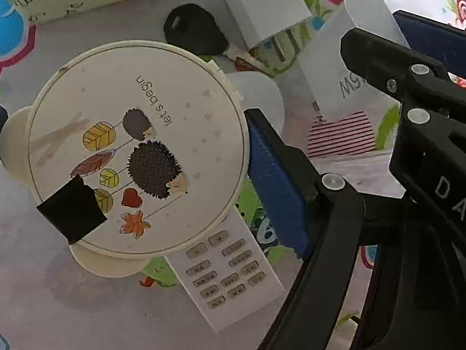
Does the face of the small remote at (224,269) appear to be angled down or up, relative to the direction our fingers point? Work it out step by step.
Normal (right, down, forward): (0.28, 0.08, -0.96)
Fingers: (-0.30, -0.66, 0.69)
Result: up
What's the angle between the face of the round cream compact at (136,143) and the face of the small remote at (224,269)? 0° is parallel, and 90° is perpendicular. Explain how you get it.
Normal (right, down, forward): (0.27, 0.16, -0.95)
Other normal: (0.28, 0.08, -0.96)
Result: 5 degrees
